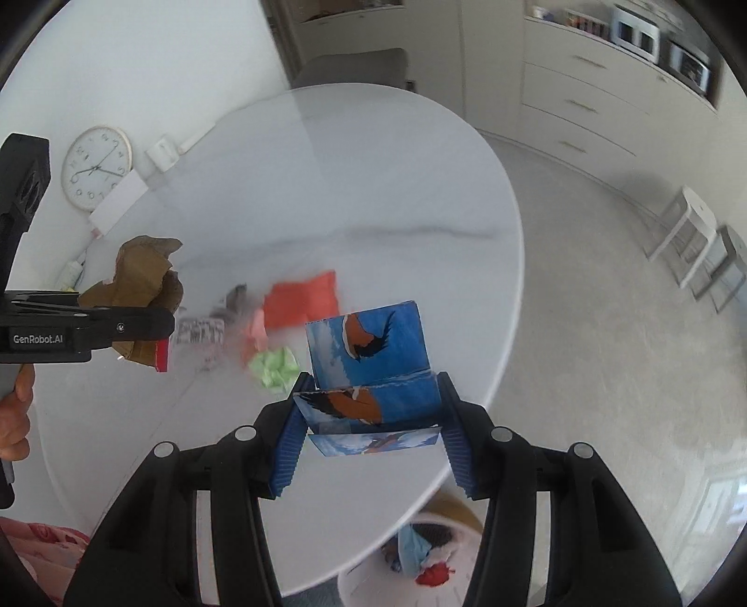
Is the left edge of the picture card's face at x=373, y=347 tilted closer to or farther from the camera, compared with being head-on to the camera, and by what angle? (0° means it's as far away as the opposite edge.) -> Farther from the camera by 4 deg.
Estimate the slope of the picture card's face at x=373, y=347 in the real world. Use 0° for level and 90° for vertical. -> 15 deg.
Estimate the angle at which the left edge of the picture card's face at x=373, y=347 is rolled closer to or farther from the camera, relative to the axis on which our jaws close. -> Farther from the camera by 5 deg.
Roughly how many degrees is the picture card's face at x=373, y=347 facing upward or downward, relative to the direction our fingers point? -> Upward by 31 deg.
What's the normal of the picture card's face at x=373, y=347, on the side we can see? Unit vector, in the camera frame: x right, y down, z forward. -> x=-0.07, y=-0.28, z=-0.96
